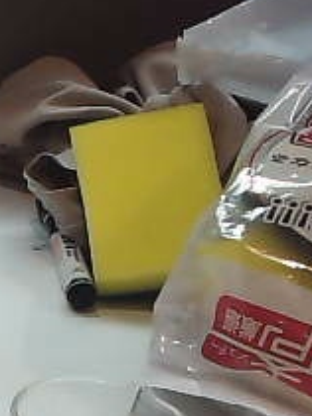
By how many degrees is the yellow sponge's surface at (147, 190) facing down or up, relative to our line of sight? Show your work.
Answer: Normal (right, down, forward): (-0.07, -0.43, -0.90)
Result: 26 degrees up
